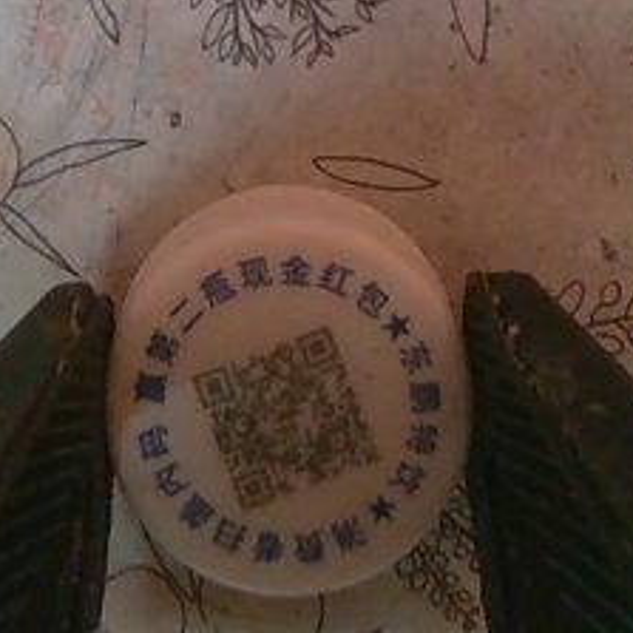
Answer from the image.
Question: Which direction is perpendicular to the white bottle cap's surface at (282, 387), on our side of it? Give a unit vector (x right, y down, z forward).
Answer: [0.04, 0.28, -0.96]

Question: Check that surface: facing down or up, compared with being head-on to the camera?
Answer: Down.

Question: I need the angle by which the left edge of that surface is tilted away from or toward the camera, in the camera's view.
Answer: 0 degrees.

